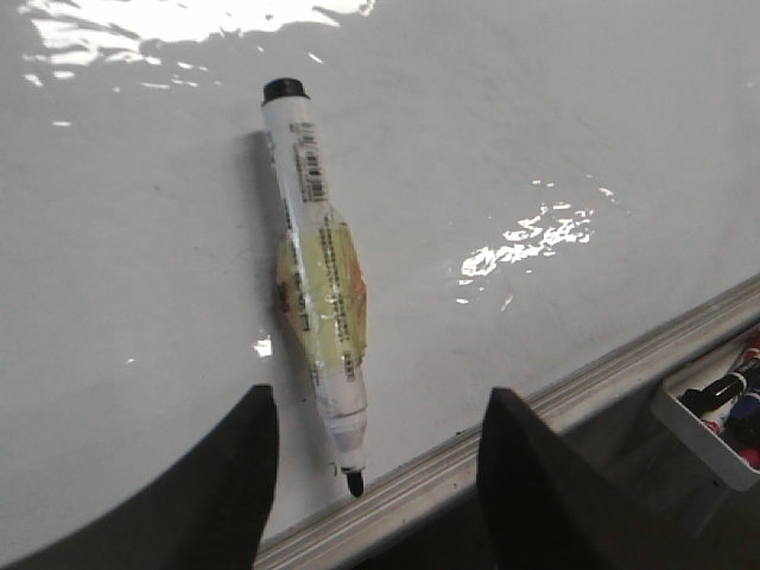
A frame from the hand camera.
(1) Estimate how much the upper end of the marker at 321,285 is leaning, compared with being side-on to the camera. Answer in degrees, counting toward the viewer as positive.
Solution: -3
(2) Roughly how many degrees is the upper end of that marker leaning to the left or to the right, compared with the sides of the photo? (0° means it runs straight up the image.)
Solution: 11° to the left
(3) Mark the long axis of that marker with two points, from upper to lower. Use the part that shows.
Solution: 281,78 and 361,495
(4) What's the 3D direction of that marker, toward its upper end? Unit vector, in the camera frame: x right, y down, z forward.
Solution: (-0.19, -0.98, 0.02)
